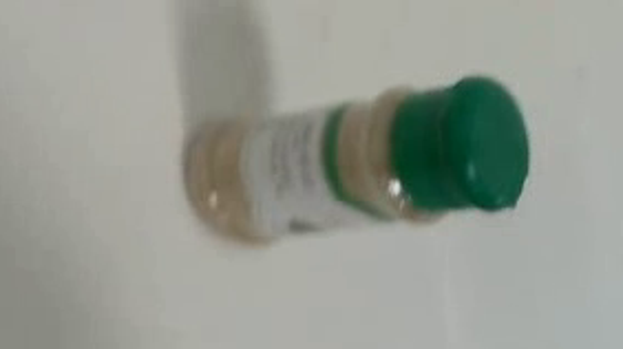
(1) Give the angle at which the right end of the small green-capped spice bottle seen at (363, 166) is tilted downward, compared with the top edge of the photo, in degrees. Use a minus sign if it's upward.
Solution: -9
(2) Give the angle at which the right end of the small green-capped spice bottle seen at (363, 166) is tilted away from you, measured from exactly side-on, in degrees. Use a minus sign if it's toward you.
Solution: -39
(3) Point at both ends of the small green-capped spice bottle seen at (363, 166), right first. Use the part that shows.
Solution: (527, 138) and (189, 195)
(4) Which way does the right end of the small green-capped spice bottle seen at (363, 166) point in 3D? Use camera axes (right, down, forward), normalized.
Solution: (0.75, -0.15, -0.65)
